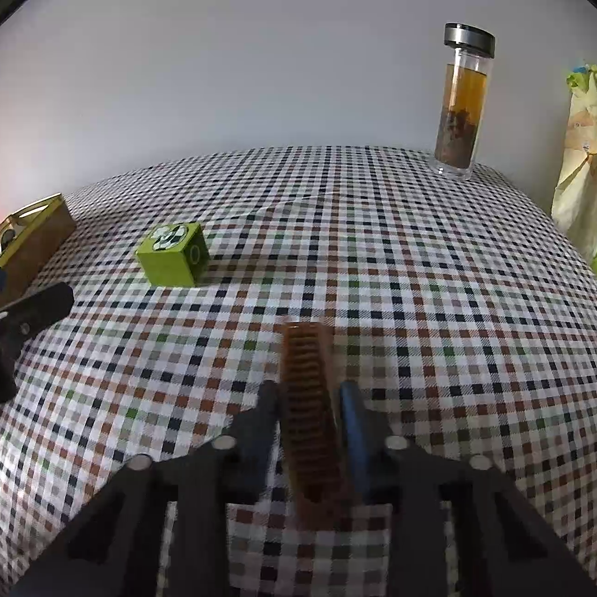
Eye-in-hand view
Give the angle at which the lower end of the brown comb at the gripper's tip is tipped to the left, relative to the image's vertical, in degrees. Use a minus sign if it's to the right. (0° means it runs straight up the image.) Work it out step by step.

Ends: lower [323, 529]; upper [300, 322]
Result: -6

